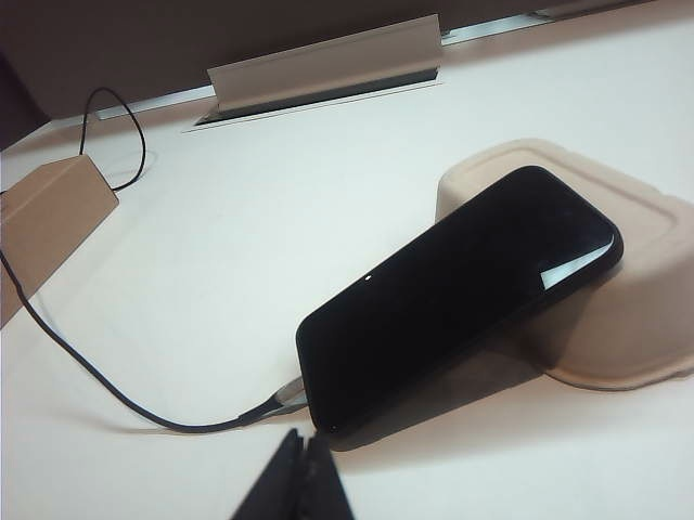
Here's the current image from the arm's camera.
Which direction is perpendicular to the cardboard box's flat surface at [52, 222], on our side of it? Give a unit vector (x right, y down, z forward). (0.95, -0.11, -0.29)
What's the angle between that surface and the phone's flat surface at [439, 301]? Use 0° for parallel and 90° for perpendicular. 75°
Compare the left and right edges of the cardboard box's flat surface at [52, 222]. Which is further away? the right edge
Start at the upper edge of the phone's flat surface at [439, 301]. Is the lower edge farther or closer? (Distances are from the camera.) closer
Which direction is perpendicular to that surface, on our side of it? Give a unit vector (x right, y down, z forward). (-0.52, -0.56, -0.64)
